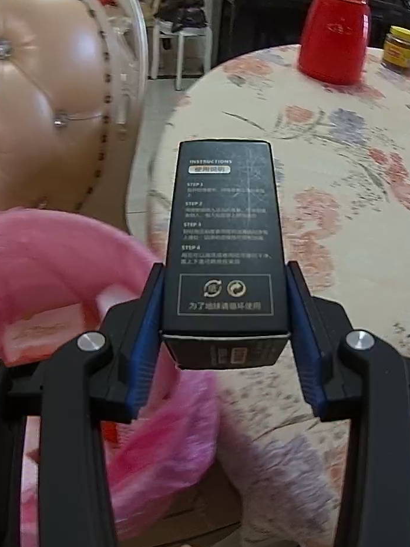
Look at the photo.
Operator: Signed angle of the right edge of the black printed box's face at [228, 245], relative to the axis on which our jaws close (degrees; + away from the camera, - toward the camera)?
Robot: 1
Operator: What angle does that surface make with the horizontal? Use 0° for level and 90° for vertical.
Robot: 12 degrees
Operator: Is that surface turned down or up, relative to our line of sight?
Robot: up
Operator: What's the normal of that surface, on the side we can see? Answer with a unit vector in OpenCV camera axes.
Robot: (-0.02, -0.45, -0.89)
